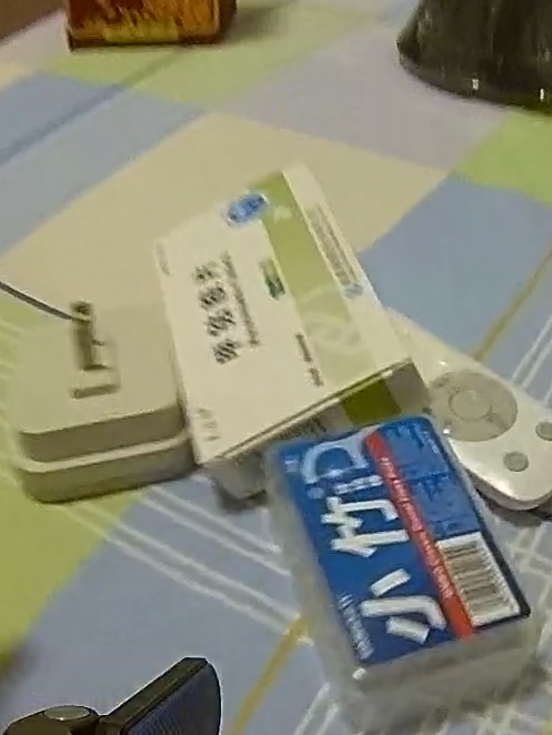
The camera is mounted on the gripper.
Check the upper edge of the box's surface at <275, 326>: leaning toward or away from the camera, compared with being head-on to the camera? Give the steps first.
Normal (right, down, forward): (-0.39, -0.59, -0.71)
Result: away
